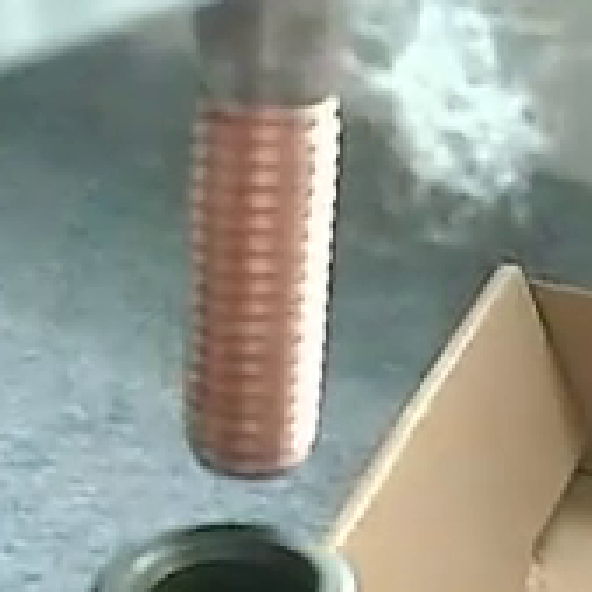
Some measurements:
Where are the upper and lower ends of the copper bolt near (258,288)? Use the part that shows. (270,94) and (247,476)
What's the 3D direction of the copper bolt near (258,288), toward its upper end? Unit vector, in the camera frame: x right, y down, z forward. [0.07, -0.93, -0.37]
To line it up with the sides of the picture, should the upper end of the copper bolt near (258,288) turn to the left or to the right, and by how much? turn it to the left by 3°
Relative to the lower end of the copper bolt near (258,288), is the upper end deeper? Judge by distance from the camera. nope
